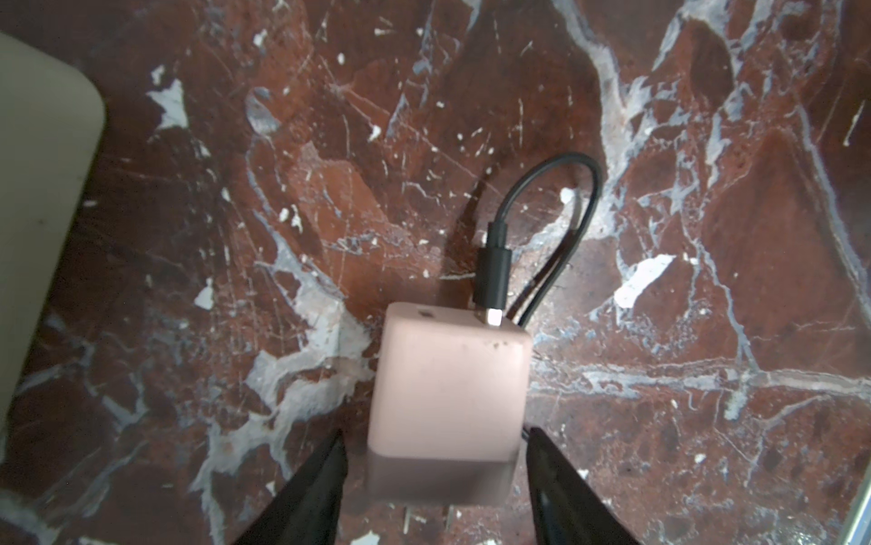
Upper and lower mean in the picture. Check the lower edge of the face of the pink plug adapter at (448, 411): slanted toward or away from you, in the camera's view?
Away.
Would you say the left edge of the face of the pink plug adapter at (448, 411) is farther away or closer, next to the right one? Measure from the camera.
Closer.
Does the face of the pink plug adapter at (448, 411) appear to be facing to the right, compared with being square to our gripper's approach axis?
Yep.
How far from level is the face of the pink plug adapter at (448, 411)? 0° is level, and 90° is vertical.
2°.
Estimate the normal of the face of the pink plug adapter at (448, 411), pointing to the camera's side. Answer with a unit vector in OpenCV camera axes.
x=0.16, y=0.09, z=-0.98
